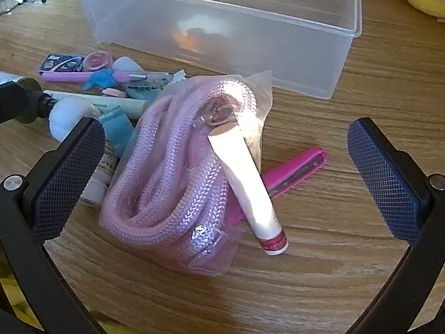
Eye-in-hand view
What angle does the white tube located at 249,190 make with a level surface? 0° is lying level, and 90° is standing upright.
44°.

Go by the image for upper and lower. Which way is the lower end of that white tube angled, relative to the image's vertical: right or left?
Right.

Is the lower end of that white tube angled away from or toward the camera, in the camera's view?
Away.

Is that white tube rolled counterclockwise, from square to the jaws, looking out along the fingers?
Yes.

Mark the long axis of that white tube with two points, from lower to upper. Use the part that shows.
278,254 and 222,125

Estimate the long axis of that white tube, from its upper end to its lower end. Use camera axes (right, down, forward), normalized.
(0.36, 0.88, 0.32)

